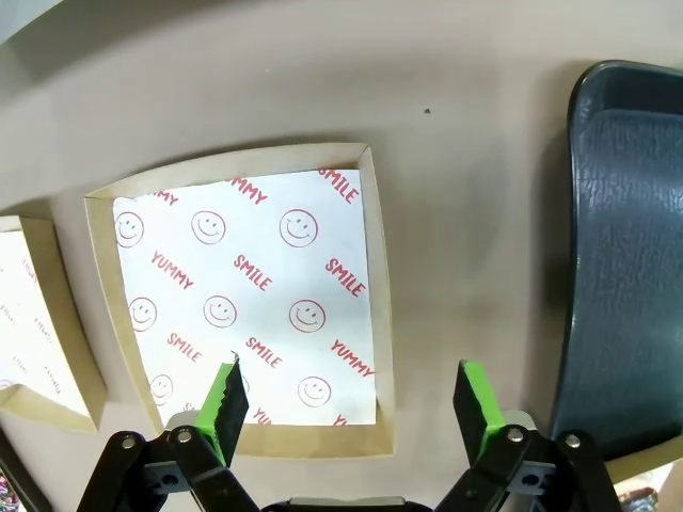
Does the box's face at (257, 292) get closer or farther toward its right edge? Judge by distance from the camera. closer
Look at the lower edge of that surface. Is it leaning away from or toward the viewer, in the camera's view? away from the viewer
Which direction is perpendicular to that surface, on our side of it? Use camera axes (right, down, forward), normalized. x=-0.09, y=0.28, z=-0.96
